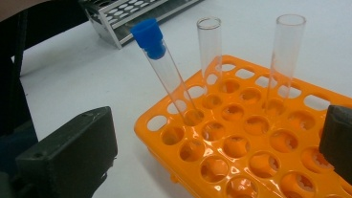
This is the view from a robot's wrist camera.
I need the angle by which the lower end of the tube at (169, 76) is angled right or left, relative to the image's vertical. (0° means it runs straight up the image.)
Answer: right by 27°
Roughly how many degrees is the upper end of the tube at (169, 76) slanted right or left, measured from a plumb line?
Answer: left by 5°
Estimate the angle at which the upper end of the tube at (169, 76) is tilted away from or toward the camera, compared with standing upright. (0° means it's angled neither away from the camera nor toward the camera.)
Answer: 0°
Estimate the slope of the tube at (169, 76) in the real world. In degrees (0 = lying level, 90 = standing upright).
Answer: 85°
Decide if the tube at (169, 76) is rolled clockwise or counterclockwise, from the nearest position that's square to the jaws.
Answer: counterclockwise
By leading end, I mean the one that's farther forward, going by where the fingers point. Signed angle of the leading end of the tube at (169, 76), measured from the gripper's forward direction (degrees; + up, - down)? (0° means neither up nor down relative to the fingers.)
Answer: -58
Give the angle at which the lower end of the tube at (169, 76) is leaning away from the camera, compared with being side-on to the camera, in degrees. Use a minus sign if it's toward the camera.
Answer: 37
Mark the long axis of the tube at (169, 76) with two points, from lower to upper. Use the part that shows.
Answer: (194, 125) and (141, 22)
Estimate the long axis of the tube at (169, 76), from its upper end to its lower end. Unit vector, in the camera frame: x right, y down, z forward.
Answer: [0.36, 0.67, 0.65]
